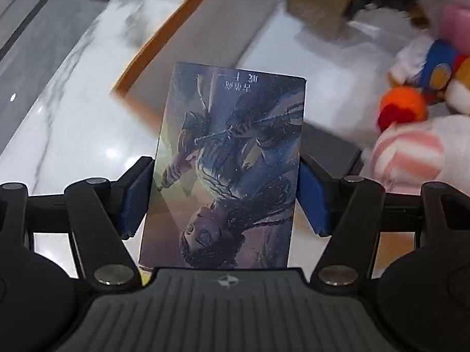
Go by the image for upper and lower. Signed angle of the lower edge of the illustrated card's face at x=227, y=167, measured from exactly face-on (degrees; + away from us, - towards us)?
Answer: -4
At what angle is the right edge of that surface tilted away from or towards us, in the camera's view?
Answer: 4 degrees towards us
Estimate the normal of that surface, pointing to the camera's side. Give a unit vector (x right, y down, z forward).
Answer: x=-0.05, y=-0.04, z=-1.00
